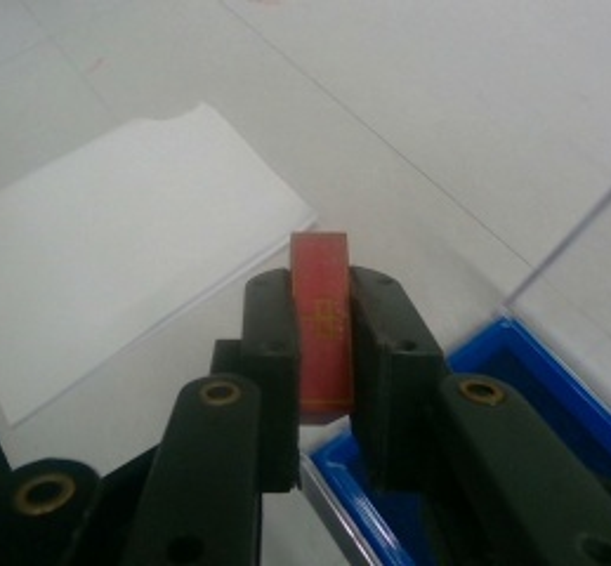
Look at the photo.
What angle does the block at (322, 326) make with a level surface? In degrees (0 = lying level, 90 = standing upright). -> 4°
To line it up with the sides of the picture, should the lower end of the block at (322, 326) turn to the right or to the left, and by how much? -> turn it 2° to the left
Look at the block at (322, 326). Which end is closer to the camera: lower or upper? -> the lower end
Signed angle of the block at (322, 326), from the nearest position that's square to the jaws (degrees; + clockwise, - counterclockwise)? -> 0
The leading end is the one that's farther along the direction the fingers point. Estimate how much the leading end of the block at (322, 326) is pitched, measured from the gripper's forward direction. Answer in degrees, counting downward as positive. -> -47
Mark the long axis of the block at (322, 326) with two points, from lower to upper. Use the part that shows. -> (326, 423) and (319, 231)
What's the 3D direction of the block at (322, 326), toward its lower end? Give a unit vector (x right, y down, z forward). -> x=0.02, y=0.91, z=-0.42
